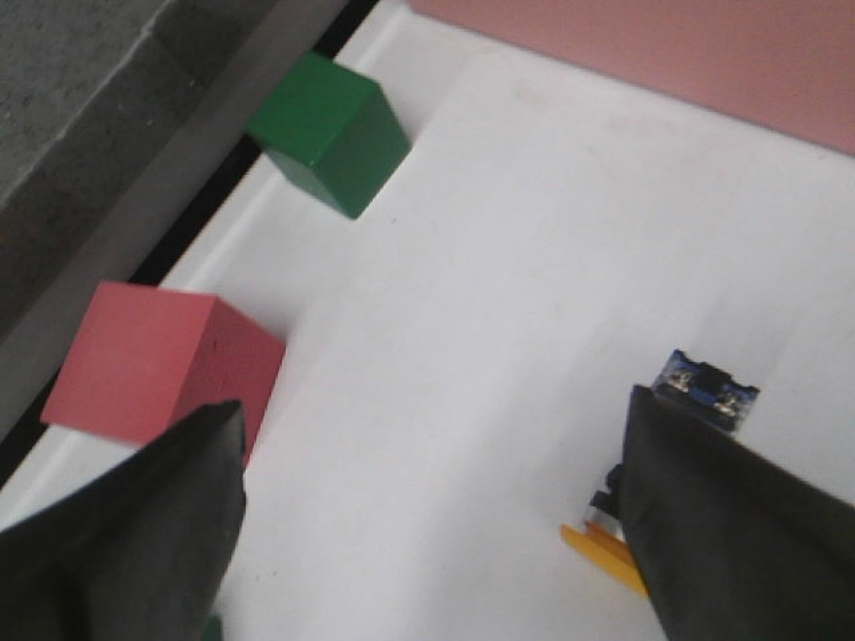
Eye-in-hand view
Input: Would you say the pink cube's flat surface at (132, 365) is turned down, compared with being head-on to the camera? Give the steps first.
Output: Normal (right, down, forward): (-0.28, -0.34, -0.90)
Result: no
